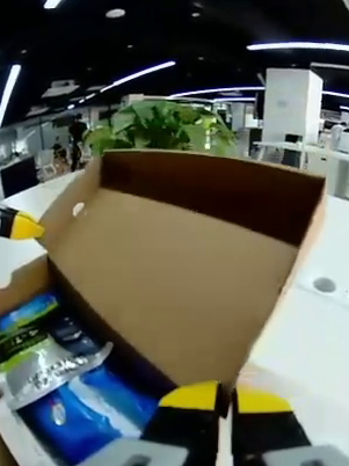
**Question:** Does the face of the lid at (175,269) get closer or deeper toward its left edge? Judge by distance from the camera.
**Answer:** deeper

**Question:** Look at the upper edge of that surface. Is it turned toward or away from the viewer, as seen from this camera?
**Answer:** away from the viewer

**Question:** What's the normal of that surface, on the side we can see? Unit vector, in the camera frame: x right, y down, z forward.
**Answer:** (-0.40, -0.59, -0.70)

